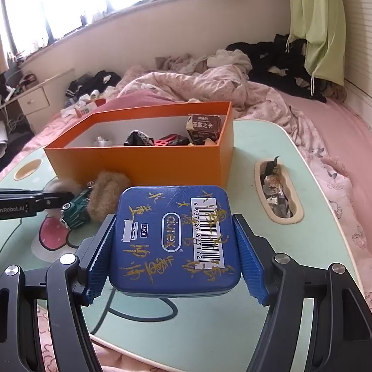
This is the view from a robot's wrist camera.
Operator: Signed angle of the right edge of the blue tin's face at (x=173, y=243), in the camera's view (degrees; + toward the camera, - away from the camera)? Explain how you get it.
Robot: Normal (right, down, forward): [0.05, -0.64, -0.77]
Result: -1
